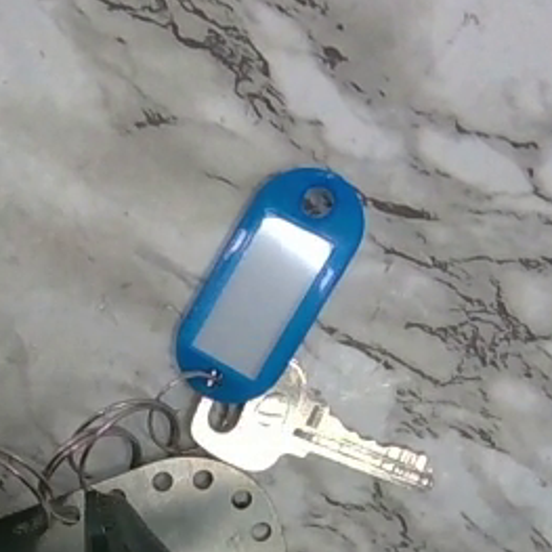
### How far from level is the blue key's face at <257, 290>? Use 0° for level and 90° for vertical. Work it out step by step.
Normal (right, down, forward): [0.17, 0.02, -0.98]
Up: [0.24, 0.02, -0.97]
Result: 4°

